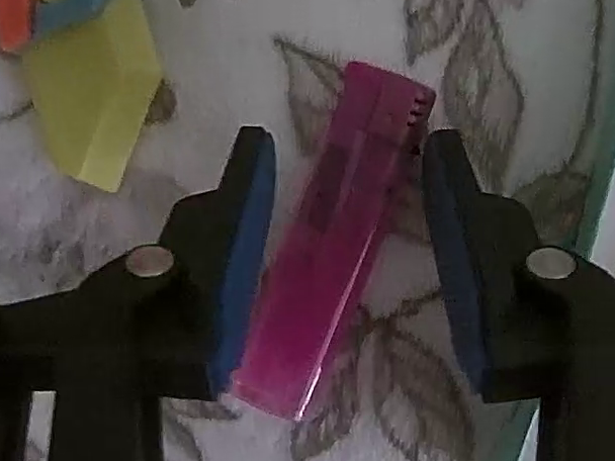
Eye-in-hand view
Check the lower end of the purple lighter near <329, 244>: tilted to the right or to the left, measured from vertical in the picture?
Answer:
To the left
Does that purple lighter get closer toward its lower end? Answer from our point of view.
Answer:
No
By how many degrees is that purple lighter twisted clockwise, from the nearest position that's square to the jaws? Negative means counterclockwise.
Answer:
23
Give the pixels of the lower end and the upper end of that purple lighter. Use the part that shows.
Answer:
<261, 410> and <394, 73>
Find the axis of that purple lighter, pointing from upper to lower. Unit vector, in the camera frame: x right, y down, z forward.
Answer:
x=-0.35, y=0.92, z=0.16
